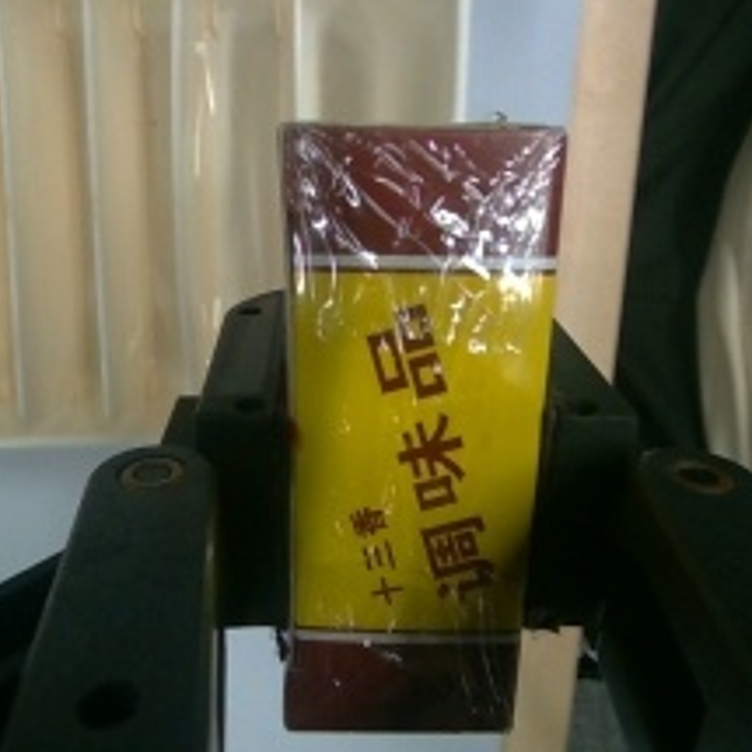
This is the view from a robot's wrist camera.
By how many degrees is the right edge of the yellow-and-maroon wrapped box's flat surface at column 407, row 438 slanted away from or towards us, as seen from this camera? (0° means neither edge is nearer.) 6° away
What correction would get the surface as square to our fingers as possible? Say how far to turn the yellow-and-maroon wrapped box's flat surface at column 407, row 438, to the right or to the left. turn it 1° right
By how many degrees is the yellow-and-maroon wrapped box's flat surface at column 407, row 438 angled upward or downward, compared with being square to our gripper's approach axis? 6° up
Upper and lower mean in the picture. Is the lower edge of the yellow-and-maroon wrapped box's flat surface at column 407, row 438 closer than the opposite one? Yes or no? no
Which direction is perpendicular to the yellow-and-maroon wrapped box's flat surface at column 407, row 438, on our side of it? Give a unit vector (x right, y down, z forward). x=0.07, y=0.25, z=-0.97
